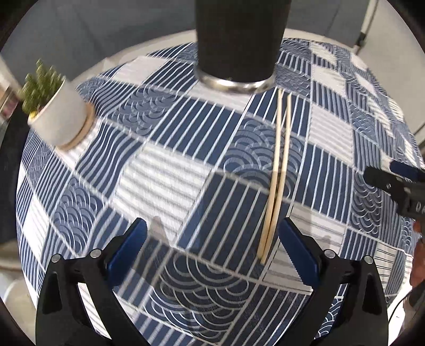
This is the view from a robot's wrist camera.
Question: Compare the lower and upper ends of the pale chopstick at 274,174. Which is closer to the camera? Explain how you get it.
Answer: Ends: upper 278,88; lower 258,258
Axis, lower to upper (right, down, forward): (0.26, -0.89, 0.36)
Result: lower

